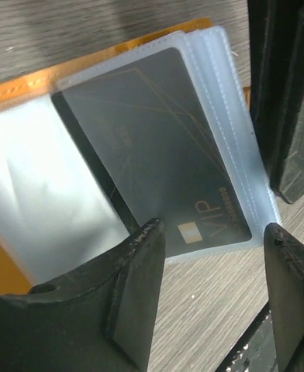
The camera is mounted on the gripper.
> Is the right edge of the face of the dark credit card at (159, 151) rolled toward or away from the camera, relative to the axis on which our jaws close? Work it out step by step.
Normal (right, down, forward): (-0.30, 0.52, -0.80)
Line between the fingertips: (0.98, 0.00, -0.19)
Result: Toward.
